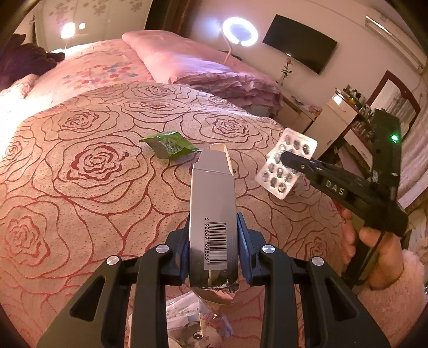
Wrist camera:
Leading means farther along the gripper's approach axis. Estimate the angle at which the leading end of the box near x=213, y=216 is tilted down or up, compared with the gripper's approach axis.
Up by 47°.

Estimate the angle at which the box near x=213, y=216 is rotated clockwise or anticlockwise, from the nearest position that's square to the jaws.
Anticlockwise by 1°.

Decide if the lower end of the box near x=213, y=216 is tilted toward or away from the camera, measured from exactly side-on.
Toward.

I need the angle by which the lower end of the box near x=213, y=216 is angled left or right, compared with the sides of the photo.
Right by 1°.

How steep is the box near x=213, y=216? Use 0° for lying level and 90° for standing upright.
10°.

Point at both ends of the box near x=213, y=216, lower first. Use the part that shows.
x=214, y=288 and x=212, y=143

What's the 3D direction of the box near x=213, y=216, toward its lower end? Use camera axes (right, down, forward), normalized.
(0.01, 0.87, -0.49)

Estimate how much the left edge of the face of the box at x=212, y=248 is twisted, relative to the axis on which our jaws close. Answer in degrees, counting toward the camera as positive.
15

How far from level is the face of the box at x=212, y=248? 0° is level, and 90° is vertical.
14°.

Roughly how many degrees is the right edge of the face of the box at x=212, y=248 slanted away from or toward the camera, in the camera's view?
Away by 15°.

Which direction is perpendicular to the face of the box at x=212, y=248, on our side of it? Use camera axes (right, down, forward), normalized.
(0.28, -0.43, -0.86)

